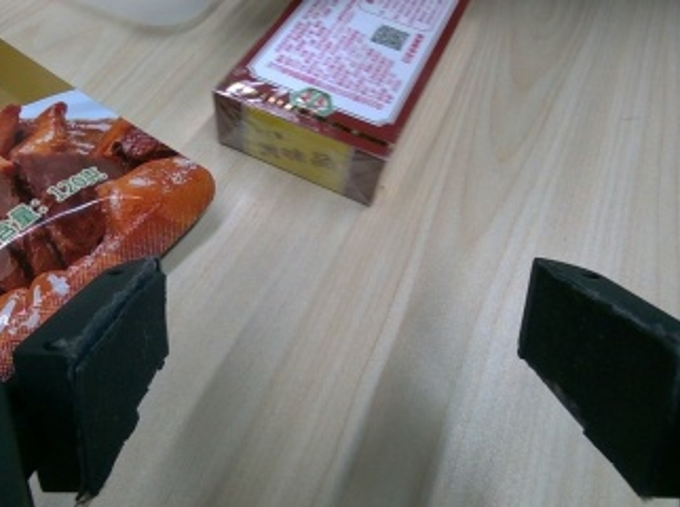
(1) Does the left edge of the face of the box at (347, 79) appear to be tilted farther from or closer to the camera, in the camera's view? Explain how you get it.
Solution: Normal (right, down, forward): x=0.13, y=-0.47, z=-0.87
Result: Closer
